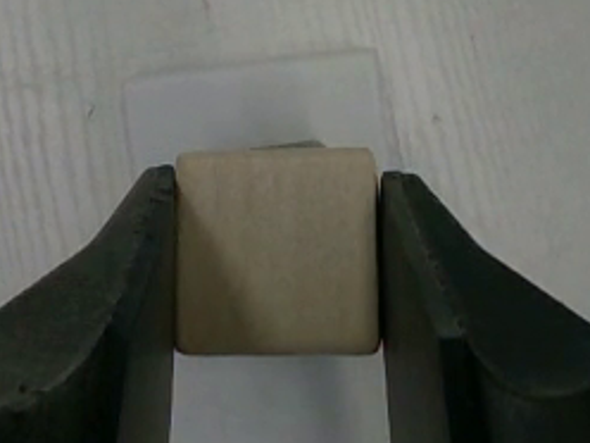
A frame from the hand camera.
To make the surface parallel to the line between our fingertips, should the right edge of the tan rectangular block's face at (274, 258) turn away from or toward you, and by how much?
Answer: turn it toward me by 1 degree
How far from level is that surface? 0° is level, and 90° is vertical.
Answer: 8 degrees
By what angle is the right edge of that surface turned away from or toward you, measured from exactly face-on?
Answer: toward me by 1 degree
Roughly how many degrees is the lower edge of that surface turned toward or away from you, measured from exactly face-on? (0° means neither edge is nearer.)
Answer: away from me by 4 degrees
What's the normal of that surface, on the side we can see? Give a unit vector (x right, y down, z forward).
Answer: [0.01, 0.04, -1.00]
